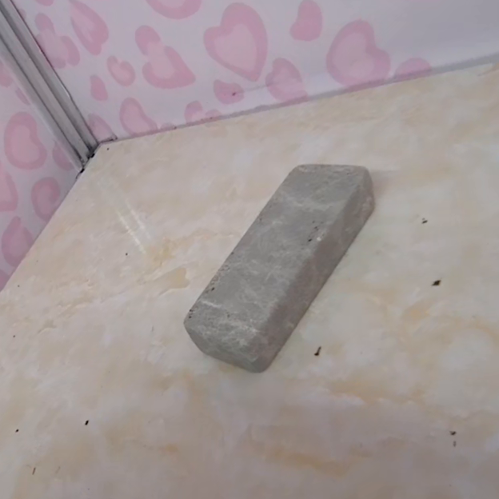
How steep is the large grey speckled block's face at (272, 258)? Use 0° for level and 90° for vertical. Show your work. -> Normal (right, down, forward): [-0.38, -0.69, -0.61]
Up: [-0.38, -0.70, -0.61]
Result: 1°
